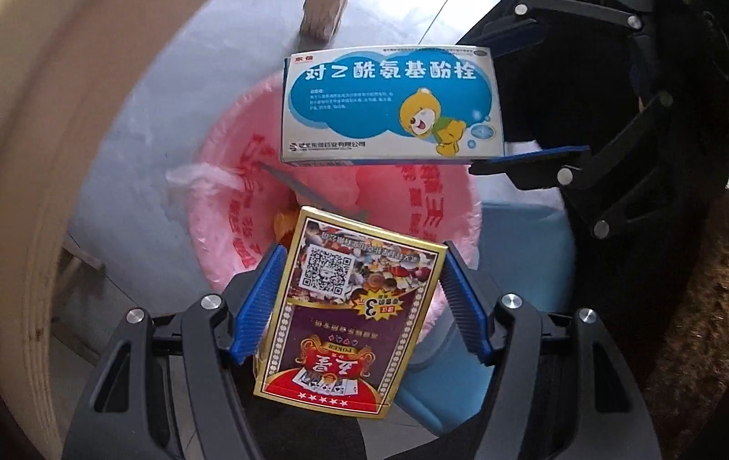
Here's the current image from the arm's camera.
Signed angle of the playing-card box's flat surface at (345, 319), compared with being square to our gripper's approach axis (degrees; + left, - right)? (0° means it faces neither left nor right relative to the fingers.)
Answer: -6
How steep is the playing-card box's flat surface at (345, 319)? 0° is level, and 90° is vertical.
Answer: 10°.
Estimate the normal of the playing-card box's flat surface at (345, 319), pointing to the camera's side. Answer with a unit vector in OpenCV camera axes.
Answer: x=0.11, y=0.04, z=-0.99
